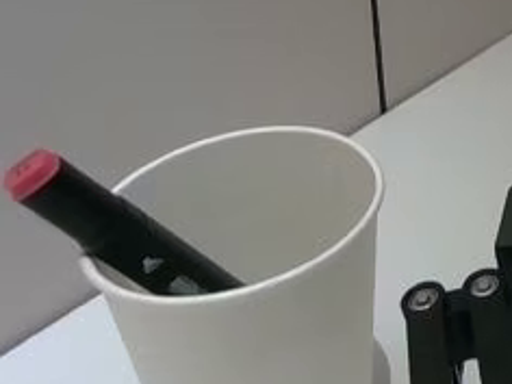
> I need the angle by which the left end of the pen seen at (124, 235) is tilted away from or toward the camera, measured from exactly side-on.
25° toward
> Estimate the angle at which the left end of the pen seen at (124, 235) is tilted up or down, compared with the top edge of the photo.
31° up
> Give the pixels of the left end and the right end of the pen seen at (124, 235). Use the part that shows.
(11, 168) and (229, 299)
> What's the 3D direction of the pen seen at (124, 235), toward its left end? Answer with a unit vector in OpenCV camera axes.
[-0.69, -0.55, -0.48]
